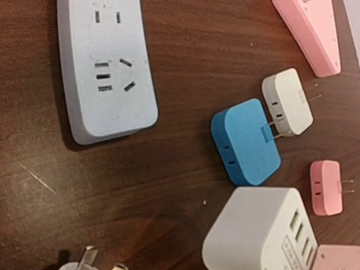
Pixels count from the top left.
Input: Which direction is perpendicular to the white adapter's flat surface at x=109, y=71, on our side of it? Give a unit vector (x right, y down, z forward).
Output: (0.58, -0.20, -0.79)
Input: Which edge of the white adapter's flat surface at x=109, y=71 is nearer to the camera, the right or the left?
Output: The left edge.
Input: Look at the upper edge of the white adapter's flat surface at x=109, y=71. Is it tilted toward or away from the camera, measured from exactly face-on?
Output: Away from the camera.
